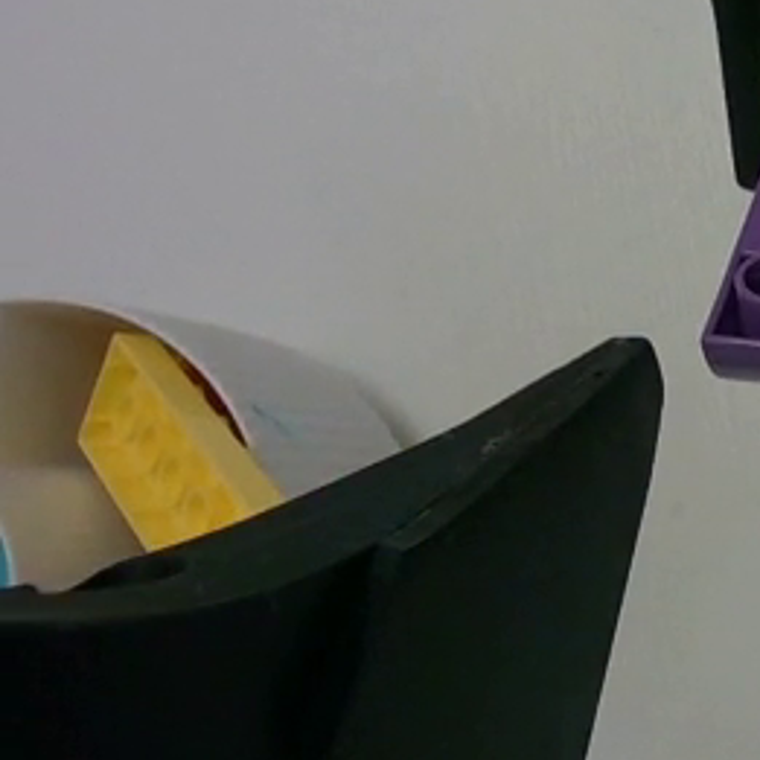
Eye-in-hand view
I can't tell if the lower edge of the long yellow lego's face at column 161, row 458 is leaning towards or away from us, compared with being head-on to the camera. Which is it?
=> towards us
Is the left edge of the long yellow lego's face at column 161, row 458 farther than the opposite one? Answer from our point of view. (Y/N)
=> Y
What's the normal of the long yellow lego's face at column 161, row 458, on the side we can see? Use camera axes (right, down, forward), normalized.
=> (-0.81, -0.15, -0.56)
